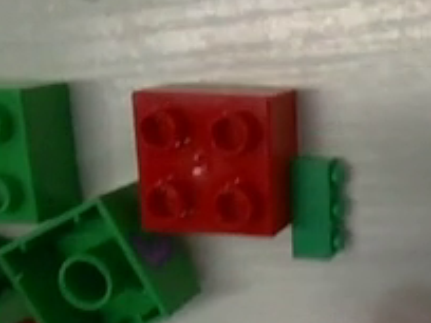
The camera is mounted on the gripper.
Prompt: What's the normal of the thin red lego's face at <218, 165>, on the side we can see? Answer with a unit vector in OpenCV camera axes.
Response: [-0.35, 0.19, -0.92]

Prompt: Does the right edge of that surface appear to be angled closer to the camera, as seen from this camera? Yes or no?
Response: yes

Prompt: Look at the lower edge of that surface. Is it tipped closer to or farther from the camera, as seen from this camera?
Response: farther

